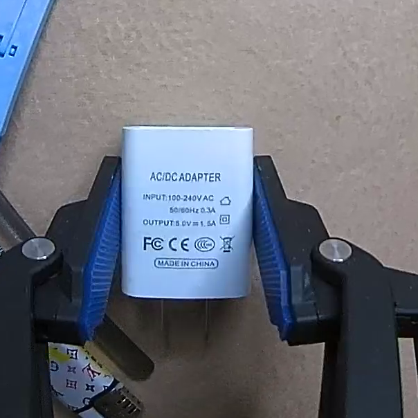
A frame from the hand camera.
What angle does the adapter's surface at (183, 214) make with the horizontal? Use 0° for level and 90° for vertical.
1 degree.

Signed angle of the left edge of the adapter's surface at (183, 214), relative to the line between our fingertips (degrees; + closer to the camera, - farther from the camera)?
-1

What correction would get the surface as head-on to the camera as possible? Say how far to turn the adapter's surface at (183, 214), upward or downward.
Turn it 10 degrees up.

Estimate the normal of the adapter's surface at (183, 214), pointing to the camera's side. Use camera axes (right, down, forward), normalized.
(0.04, 0.17, -0.99)

